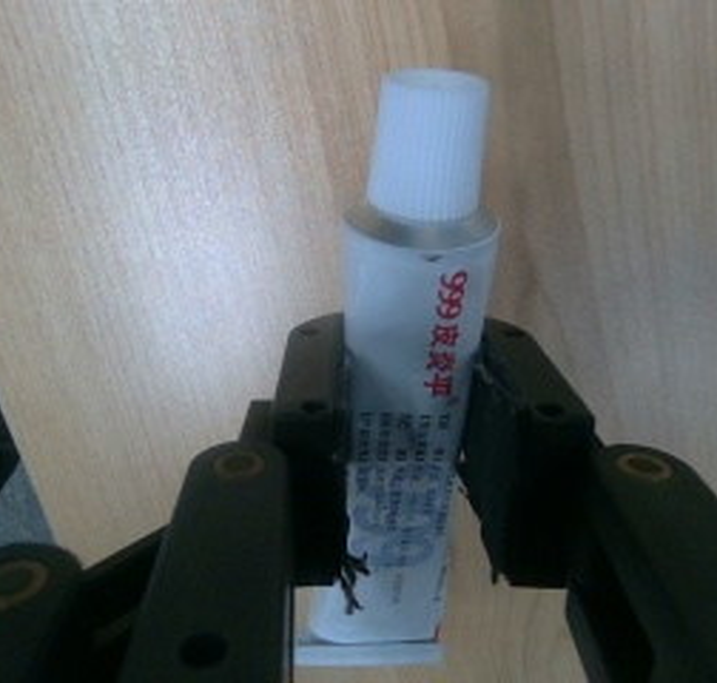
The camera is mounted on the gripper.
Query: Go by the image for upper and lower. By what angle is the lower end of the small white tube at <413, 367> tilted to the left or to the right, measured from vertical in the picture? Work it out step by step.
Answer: Ends: lower <391, 674>; upper <434, 70>
Result: 4 degrees left.
